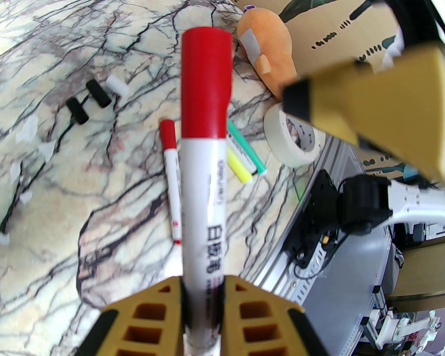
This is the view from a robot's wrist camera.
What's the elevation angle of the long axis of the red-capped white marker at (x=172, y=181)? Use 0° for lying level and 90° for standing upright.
4°.
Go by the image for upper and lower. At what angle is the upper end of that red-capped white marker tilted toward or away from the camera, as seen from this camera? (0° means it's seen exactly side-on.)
Away from the camera by 7°.
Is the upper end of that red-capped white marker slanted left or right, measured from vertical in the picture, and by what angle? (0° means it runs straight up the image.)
Left by 4°.
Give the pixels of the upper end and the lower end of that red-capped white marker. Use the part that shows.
(x=168, y=118) and (x=178, y=244)
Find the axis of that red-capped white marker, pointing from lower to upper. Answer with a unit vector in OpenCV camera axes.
x=-0.10, y=-0.99, z=0.11
